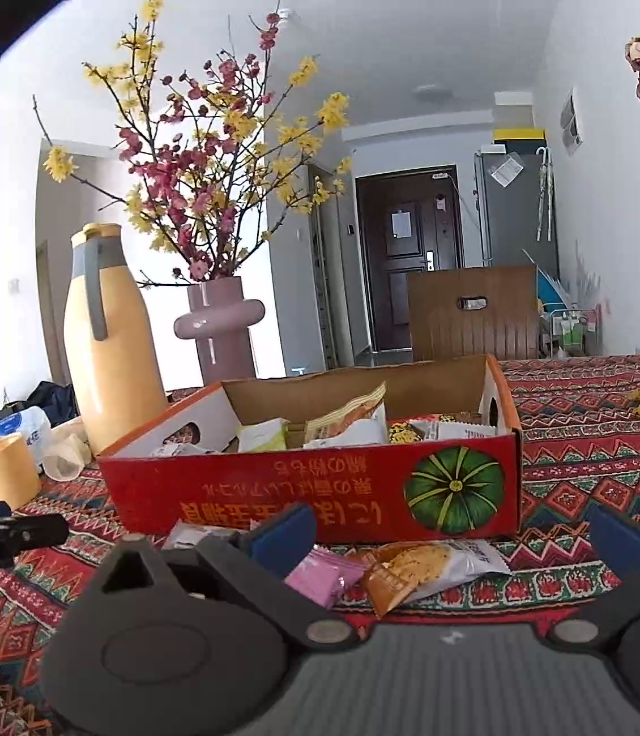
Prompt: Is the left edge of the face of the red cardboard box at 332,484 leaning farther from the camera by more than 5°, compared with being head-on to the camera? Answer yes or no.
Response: yes

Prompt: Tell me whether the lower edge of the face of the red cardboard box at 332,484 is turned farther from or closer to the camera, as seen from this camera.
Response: farther from the camera

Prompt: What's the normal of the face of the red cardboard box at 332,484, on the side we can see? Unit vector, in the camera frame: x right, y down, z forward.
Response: (-0.30, 0.28, -0.91)

